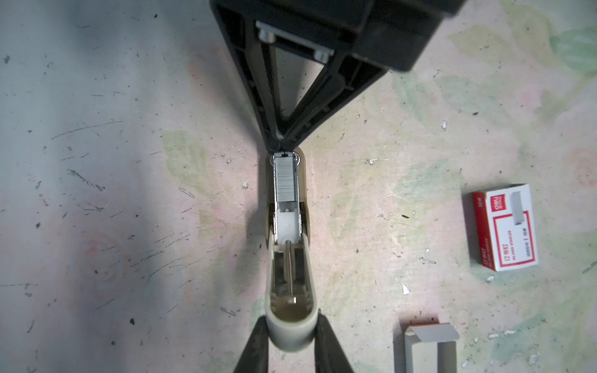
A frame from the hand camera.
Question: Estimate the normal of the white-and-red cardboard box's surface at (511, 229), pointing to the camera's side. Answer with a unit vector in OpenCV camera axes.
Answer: [0.02, -0.05, -1.00]

